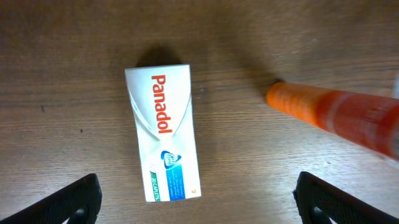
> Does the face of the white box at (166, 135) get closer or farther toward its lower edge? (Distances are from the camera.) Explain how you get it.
Normal (right, down, forward): [0.08, 0.19, -0.98]
Result: farther
